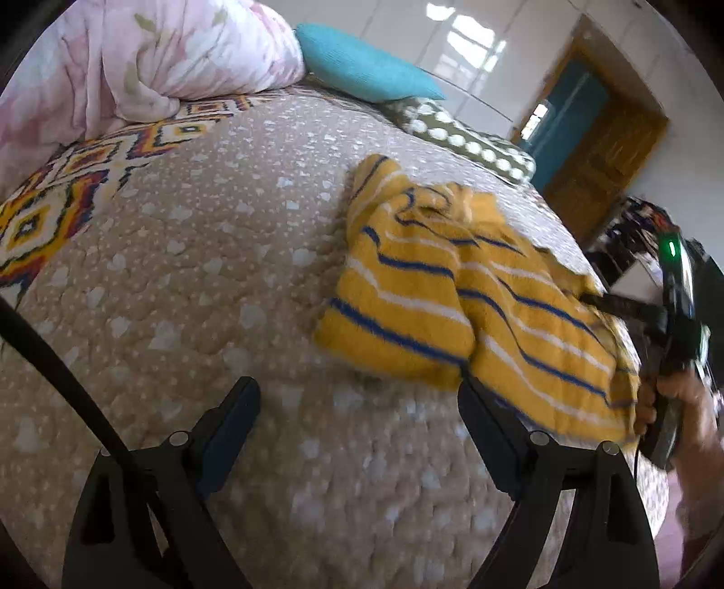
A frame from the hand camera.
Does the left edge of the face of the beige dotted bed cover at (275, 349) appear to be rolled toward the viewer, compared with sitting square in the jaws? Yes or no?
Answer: Yes
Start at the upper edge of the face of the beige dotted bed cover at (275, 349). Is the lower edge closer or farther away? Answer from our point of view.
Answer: Closer
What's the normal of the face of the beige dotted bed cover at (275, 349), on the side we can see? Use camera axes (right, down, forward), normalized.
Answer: [0.37, -0.62, -0.69]
